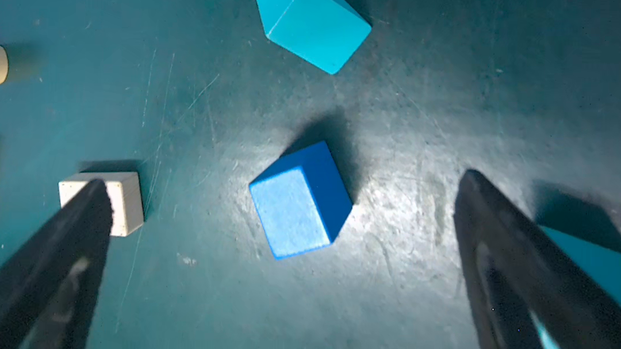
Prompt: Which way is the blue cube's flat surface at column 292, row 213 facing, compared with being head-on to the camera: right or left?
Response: Left

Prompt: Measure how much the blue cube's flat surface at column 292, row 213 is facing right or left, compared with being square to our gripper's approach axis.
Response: 31 deg left

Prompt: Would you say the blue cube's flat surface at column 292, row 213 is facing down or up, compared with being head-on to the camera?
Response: Down

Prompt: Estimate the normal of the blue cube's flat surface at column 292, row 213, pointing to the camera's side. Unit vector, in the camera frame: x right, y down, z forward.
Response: x=-0.38, y=0.35, z=-0.86

